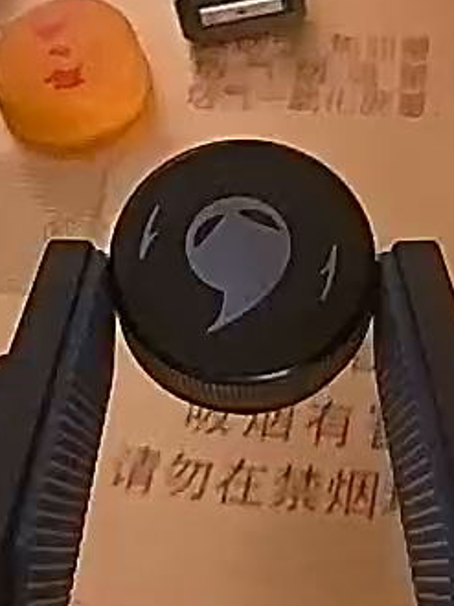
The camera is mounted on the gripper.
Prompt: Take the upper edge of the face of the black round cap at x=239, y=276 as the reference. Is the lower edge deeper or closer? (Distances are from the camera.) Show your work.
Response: Normal (right, down, forward): (-0.11, -0.29, -0.95)
Result: Closer

